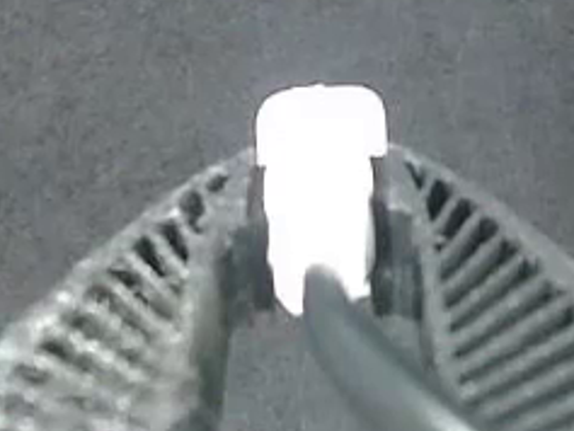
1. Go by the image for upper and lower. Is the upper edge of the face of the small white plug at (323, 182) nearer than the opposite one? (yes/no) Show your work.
Normal (right, down, forward): [-0.02, -0.50, -0.86]
Result: no
